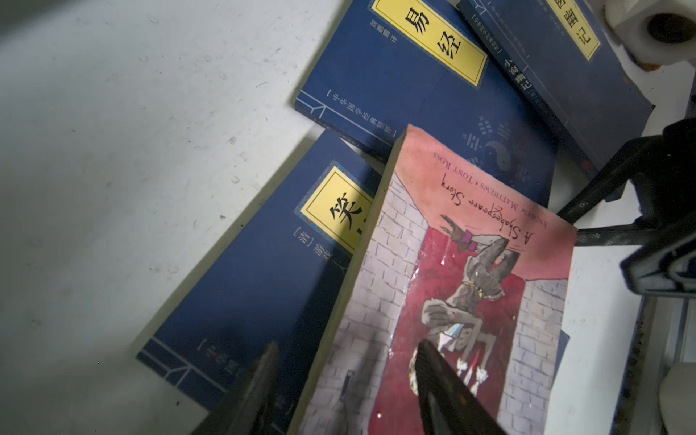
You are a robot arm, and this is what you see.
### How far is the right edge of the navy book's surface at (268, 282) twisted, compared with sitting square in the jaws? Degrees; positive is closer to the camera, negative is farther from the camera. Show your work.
Normal (right, down, forward): (0.22, -0.15, -0.96)
Line between the fingertips: (1.00, 0.00, 0.02)
Result: -12

